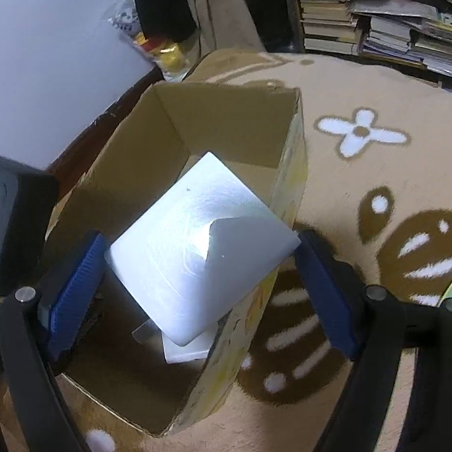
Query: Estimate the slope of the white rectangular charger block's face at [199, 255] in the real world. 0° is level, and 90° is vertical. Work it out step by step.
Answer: Normal (right, down, forward): (-0.11, -0.15, -0.98)
Up: (-0.24, -0.41, -0.88)
Result: 18°.
